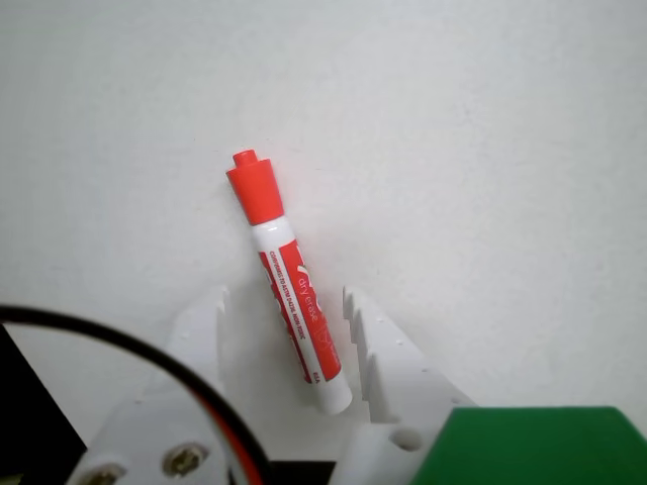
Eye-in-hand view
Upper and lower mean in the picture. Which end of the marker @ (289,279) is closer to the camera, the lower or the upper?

Upper

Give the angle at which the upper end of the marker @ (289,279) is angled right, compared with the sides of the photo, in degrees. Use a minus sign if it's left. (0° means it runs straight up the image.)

-20

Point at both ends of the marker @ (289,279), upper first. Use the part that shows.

(241,152) and (337,412)

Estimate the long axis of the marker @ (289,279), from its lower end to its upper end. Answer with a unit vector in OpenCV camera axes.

[-0.32, -0.93, -0.17]

